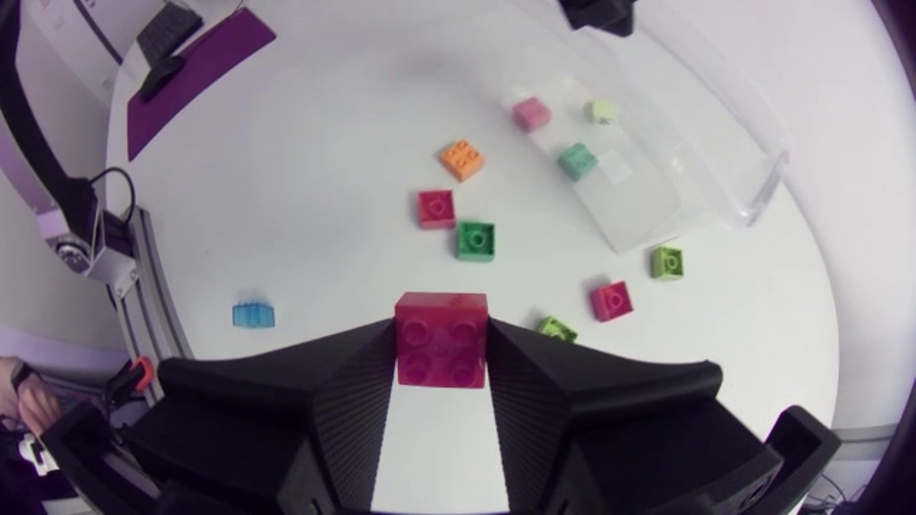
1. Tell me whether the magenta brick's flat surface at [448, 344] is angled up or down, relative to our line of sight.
down
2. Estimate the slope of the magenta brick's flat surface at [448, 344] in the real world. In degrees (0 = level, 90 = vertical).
22 deg
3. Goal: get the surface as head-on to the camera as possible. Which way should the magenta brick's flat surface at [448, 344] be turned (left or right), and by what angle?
turn it right by 4 deg
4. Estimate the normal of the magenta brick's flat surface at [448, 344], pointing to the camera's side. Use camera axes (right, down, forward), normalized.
[-0.04, 0.09, -0.99]
